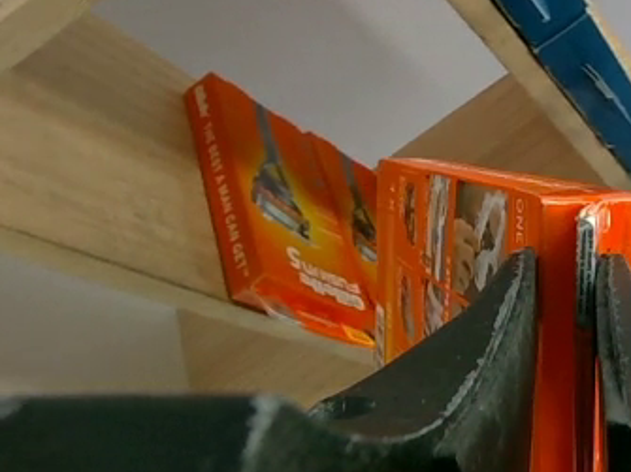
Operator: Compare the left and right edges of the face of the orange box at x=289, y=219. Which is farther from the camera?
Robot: The right edge
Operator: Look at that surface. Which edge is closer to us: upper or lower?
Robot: The lower edge
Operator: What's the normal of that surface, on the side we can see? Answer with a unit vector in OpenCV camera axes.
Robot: [0.74, -0.54, -0.40]
